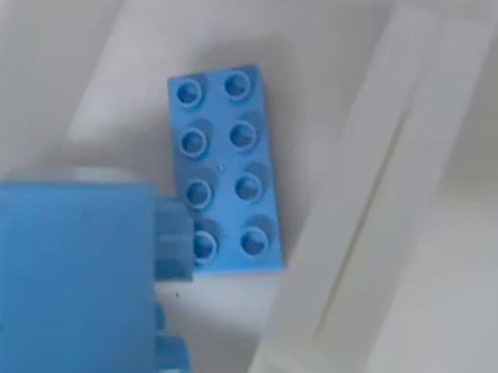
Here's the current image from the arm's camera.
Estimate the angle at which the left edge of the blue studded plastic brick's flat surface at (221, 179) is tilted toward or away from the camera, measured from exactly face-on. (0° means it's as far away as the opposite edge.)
Away from the camera by 6°.
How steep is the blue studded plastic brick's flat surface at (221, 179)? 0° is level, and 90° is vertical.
3°.
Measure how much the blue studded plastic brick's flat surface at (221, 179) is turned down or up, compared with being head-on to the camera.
Up by 7°.
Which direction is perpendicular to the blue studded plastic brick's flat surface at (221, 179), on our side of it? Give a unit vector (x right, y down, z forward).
[-0.06, -0.11, -0.99]
